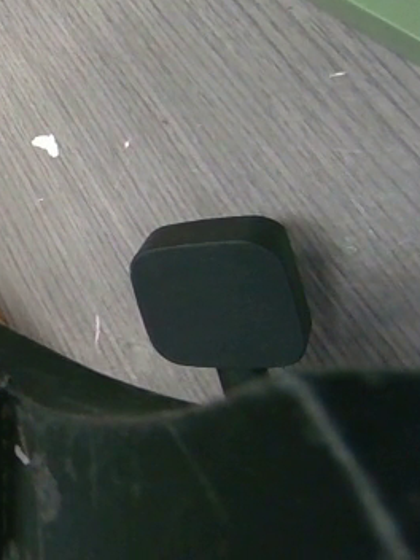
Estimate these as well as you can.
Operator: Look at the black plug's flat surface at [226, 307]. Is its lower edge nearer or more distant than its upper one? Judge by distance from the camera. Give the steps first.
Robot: Normal (right, down, forward): (-0.18, 0.40, -0.90)
Result: More distant.
